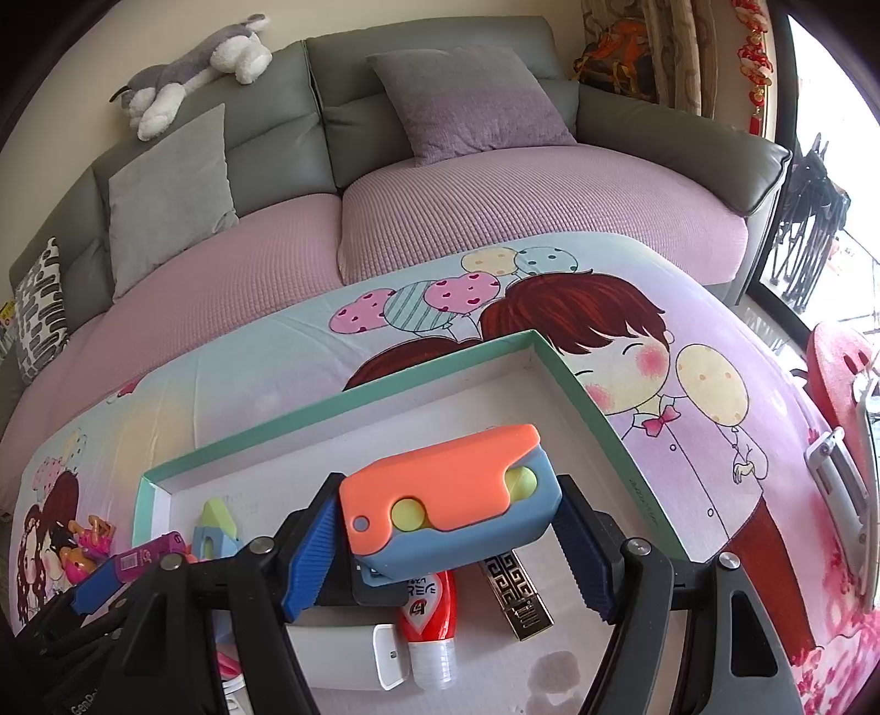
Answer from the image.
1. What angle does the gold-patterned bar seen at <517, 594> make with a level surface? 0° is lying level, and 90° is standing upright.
1°
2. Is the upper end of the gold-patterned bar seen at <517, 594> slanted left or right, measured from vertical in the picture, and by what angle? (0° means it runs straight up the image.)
26° left
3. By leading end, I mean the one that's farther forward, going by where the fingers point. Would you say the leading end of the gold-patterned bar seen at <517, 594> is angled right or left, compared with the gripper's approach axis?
left
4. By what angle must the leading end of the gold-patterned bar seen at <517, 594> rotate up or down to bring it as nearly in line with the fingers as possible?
turn it 33° down
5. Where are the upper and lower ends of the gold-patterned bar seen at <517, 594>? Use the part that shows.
<498, 555> and <537, 634>
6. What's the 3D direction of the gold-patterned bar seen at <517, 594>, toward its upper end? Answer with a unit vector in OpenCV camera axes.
[-0.35, -0.64, 0.69]
